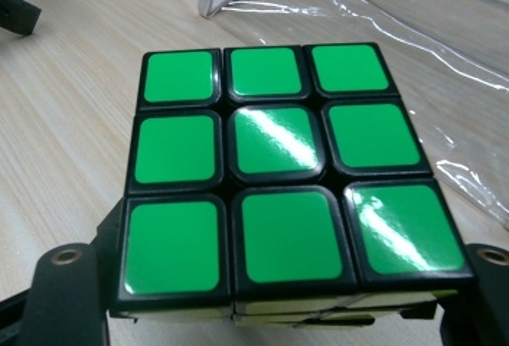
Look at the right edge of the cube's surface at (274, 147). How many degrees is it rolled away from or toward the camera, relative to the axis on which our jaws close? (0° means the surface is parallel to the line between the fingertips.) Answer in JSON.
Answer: {"direction": "toward", "degrees": 2}
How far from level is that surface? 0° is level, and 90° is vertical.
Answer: 3°
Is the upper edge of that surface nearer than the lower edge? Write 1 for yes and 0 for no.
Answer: 0
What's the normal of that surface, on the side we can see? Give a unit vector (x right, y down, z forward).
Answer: (0.03, -0.49, -0.87)
